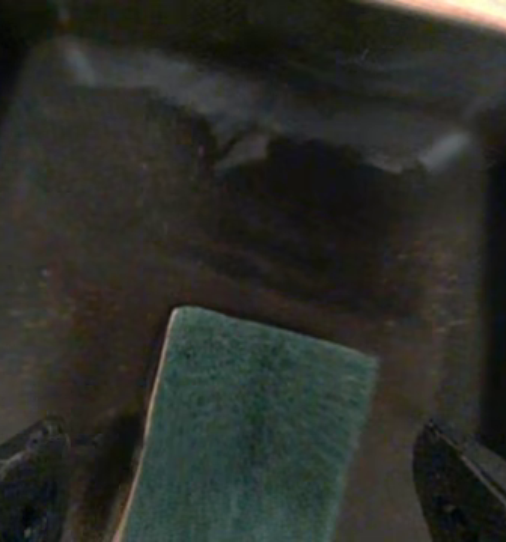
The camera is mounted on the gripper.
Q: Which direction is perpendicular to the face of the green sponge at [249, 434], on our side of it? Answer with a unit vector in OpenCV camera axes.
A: [0.13, -0.26, -0.96]
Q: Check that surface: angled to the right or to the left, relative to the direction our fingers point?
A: to the right
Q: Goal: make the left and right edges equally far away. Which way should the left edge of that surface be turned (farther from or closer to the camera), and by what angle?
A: turn it 7 degrees farther from the camera
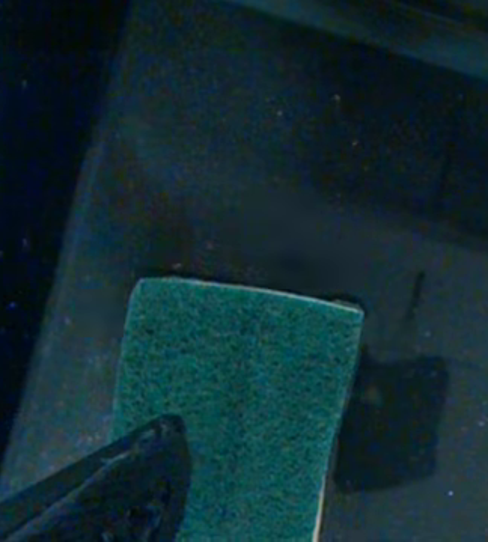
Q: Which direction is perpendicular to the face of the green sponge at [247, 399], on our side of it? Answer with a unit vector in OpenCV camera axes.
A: [-0.10, -0.06, -0.99]
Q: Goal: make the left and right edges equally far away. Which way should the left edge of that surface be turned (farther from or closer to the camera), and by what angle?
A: turn it 5 degrees closer to the camera
